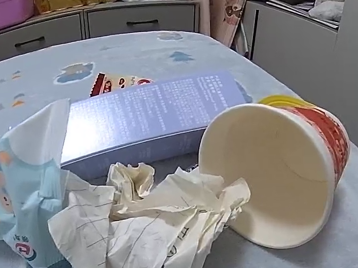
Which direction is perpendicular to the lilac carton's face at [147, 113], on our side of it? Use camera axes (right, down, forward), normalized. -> x=0.07, y=-0.53, z=-0.85
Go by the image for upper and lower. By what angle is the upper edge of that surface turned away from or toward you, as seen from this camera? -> Away by 36 degrees.
